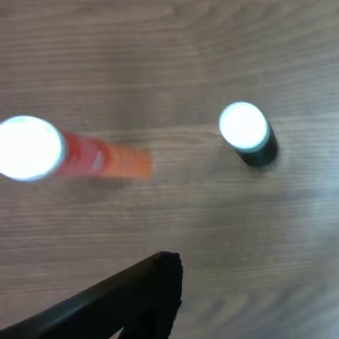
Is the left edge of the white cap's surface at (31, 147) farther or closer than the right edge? farther
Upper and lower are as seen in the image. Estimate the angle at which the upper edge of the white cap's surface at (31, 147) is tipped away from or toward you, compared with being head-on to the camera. 5 degrees away from me
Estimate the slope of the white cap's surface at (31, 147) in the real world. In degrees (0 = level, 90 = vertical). 7 degrees
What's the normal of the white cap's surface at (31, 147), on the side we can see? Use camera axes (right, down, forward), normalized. [-0.21, -0.02, -0.98]
